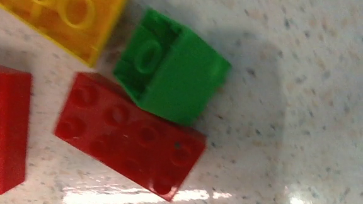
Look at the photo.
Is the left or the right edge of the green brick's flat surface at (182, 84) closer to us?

Left

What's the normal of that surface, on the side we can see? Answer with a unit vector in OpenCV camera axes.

(0.51, 0.40, -0.76)

